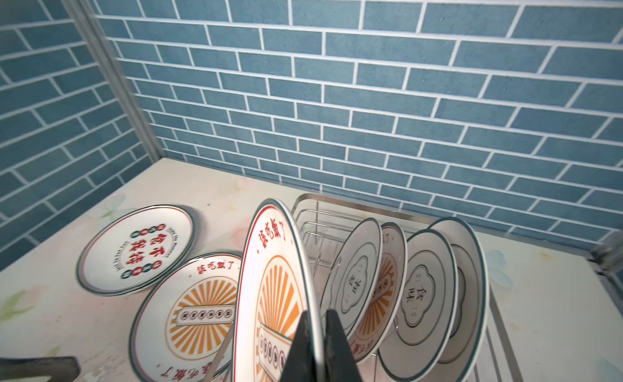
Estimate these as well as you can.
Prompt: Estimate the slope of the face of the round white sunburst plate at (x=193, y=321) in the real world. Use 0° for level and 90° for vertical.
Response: 1°.

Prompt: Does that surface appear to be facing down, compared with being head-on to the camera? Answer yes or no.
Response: No.

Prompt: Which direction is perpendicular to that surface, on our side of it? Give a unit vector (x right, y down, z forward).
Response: x=0.00, y=-0.76, z=-0.65

